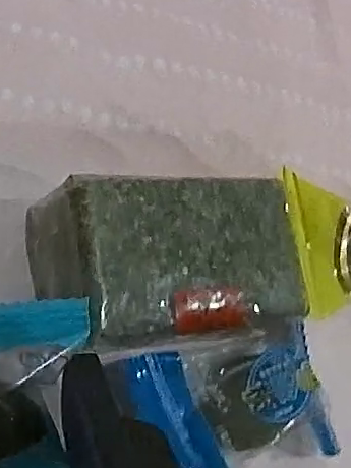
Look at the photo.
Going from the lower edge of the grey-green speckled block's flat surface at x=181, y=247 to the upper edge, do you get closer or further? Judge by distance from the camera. Further.
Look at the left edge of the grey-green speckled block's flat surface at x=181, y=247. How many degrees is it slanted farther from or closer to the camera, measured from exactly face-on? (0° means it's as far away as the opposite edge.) 30 deg closer.
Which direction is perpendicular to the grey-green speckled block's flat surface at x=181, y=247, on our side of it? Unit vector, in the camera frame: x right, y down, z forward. (0.47, -0.24, -0.85)
